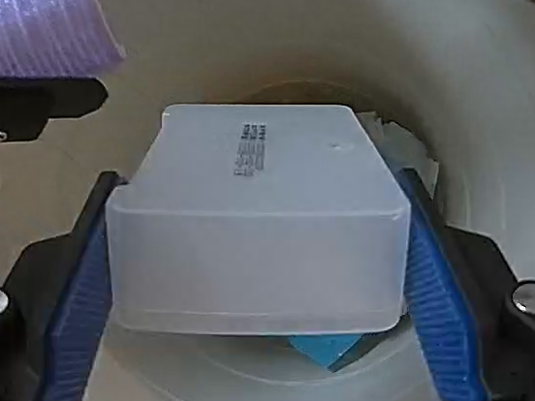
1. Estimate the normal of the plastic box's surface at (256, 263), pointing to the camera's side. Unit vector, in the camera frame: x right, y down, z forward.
[-0.08, 0.06, -1.00]
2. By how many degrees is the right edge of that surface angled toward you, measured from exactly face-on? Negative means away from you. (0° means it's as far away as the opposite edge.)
6
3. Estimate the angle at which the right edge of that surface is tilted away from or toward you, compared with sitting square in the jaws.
5° toward me
